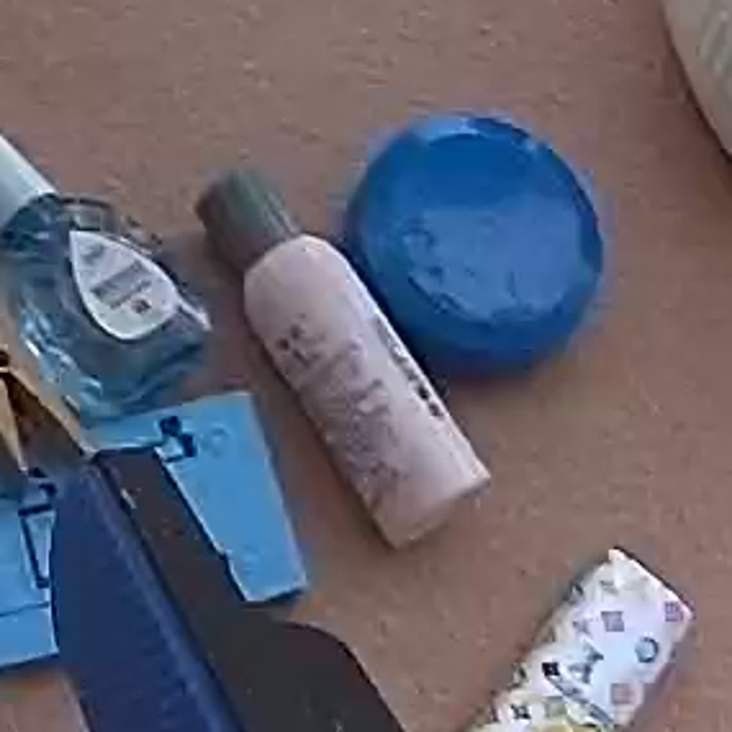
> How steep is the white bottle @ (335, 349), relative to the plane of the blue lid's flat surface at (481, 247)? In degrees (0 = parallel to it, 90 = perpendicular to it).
7°.
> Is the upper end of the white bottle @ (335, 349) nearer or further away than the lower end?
Further away.
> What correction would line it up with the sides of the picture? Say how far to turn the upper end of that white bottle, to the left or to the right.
Turn it to the right by 34°.
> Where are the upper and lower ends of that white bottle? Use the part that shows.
(216, 180) and (449, 520)
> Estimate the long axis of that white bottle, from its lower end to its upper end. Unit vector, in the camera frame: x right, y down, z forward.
(-0.56, -0.78, 0.26)
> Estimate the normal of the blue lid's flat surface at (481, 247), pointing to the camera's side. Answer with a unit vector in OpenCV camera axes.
(0.28, -0.35, -0.89)
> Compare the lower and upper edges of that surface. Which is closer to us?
The lower edge.
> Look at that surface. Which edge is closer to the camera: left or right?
The left edge.
